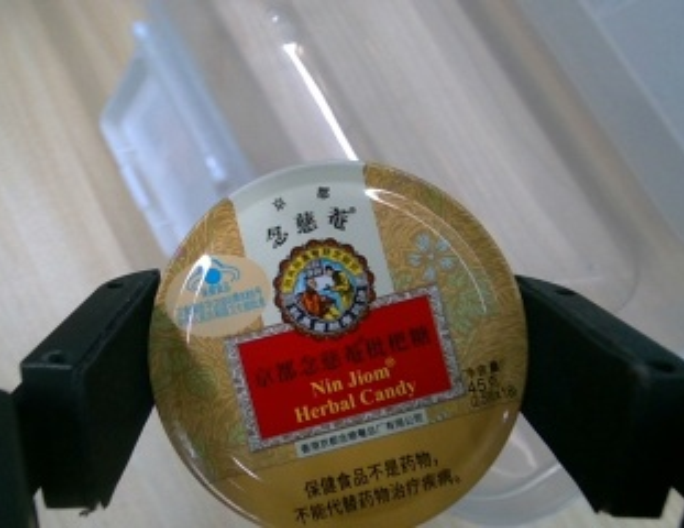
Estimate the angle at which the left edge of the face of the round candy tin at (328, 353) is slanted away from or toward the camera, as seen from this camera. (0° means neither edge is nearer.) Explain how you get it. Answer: Normal (right, down, forward): [0.14, -0.04, -0.99]
Result: 6° toward the camera
